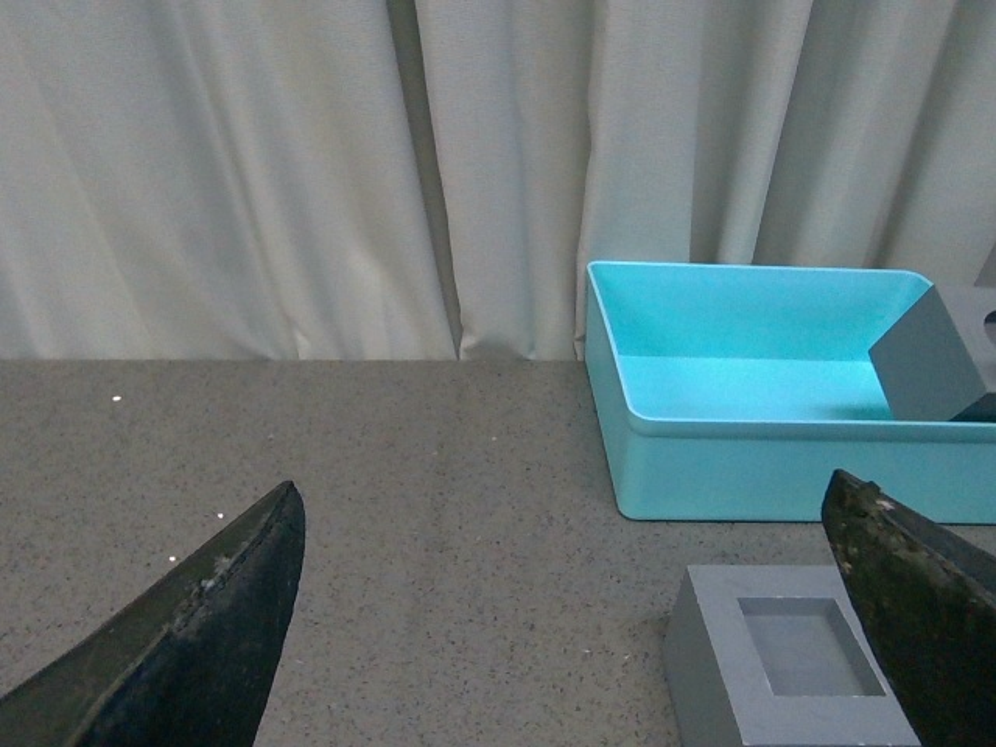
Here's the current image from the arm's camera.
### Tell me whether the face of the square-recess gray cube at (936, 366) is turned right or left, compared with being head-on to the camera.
left

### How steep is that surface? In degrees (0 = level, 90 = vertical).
84°

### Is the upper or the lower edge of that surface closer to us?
lower

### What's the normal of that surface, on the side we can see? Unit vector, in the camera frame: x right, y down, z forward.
x=-0.99, y=-0.11, z=-0.06

